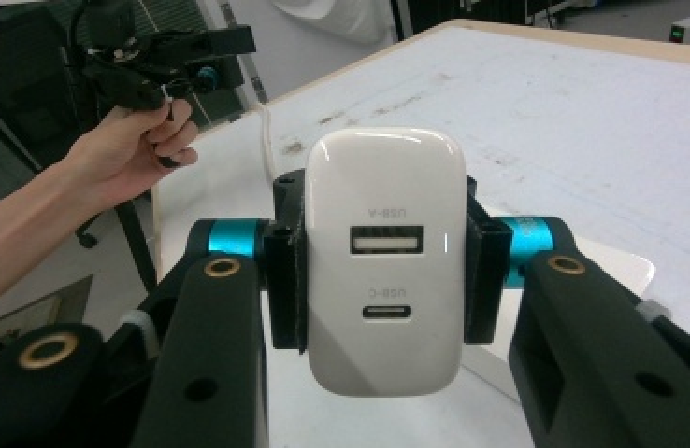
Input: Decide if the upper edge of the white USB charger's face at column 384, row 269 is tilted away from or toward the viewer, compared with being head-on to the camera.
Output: Toward the viewer
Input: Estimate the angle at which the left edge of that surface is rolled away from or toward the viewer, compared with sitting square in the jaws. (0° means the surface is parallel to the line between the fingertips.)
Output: 2° away from the viewer
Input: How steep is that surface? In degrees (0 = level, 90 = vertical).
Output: 59°
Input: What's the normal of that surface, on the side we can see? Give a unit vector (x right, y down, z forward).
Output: [-0.01, 0.10, -0.99]
